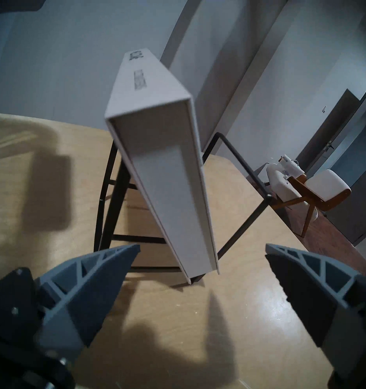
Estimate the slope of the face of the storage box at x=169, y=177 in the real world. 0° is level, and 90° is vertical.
89 degrees
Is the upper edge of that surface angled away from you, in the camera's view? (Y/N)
N
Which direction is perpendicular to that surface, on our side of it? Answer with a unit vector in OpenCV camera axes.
(0.21, 0.67, -0.71)
